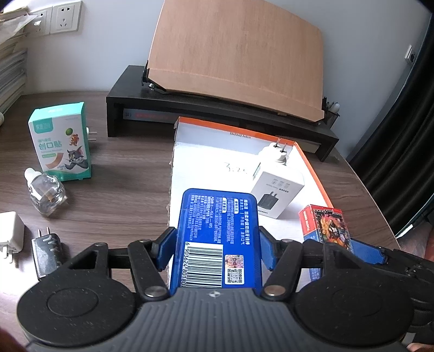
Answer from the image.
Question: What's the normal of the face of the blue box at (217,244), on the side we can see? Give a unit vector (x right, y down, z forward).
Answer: x=0.10, y=-0.67, z=-0.74

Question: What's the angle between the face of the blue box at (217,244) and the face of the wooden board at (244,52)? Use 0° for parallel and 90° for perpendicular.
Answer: 55°

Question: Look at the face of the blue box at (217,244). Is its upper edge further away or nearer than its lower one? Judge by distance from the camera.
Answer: further away

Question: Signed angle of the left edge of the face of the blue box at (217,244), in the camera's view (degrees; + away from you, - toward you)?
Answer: -6

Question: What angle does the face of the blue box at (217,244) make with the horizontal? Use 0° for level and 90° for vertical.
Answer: 11°

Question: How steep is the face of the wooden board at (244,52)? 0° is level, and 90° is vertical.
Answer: 56°

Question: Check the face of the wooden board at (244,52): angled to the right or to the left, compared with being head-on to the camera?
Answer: right

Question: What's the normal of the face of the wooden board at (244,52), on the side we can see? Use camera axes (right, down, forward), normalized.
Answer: x=0.31, y=0.21, z=-0.93

